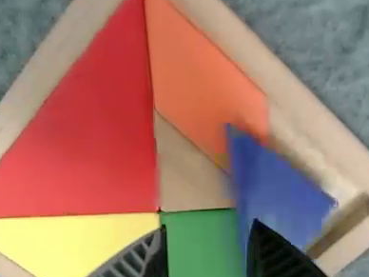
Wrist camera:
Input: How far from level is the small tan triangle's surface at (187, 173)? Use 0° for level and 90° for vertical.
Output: 1 degree
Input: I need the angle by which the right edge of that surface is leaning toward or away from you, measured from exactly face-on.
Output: 4 degrees toward me
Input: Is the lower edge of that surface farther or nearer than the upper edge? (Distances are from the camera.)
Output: Farther
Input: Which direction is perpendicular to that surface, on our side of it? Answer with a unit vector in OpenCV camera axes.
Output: [-0.08, 0.27, -0.96]
